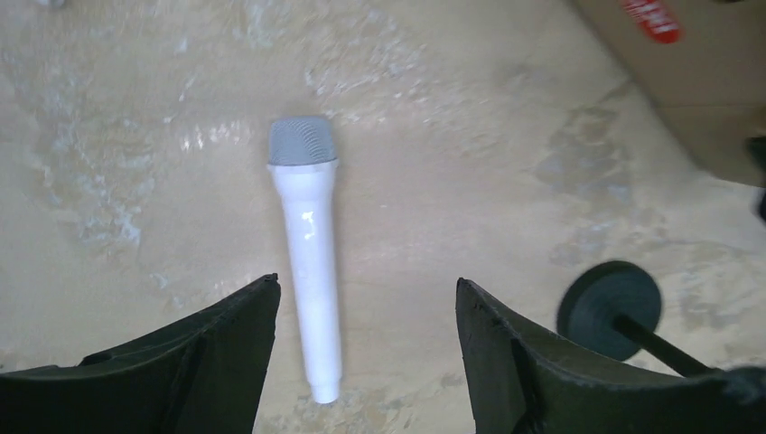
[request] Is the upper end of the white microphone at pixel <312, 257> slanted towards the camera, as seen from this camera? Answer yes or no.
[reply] yes
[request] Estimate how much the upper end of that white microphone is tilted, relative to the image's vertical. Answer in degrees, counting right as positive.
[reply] -6
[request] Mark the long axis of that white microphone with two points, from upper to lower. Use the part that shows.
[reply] <297, 117> and <328, 402>
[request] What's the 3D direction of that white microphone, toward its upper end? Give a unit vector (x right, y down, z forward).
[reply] [-0.04, -0.95, -0.32]
